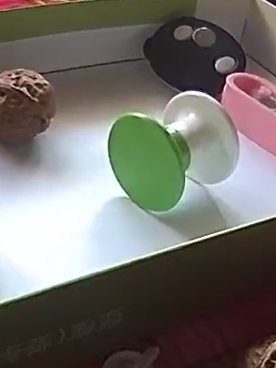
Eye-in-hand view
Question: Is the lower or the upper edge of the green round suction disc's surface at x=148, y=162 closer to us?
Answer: Upper

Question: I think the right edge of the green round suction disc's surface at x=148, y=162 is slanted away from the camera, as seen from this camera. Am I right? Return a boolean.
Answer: False

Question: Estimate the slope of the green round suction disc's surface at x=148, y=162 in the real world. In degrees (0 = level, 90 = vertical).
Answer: 86°

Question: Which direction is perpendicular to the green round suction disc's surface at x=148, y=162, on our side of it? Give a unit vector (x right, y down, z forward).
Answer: x=-0.62, y=0.35, z=-0.70

